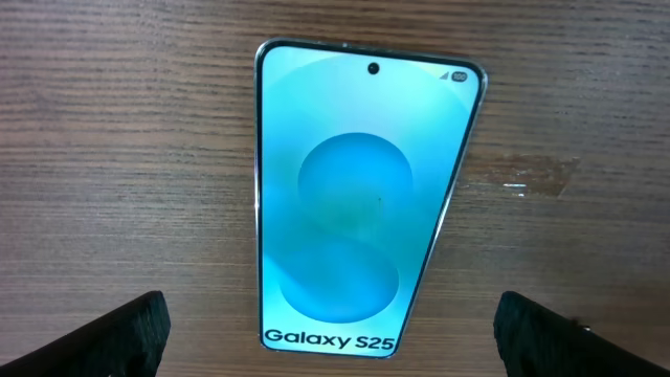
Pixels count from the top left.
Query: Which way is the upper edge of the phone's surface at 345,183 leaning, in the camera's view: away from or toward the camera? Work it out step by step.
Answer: Normal (right, down, forward): x=-0.02, y=0.49, z=-0.87
Result: Toward.
